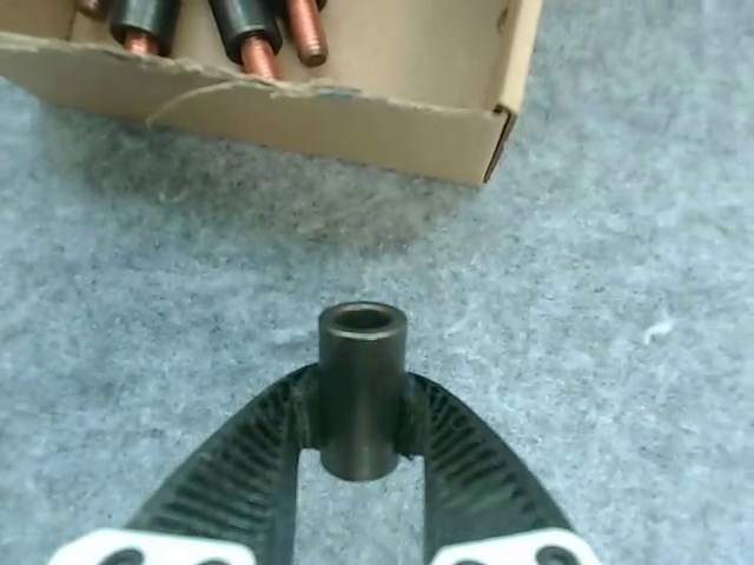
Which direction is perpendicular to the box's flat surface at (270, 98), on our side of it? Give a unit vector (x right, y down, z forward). (-0.20, 0.98, -0.08)
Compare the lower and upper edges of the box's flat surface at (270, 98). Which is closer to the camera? Upper
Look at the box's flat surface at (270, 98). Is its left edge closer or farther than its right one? Farther
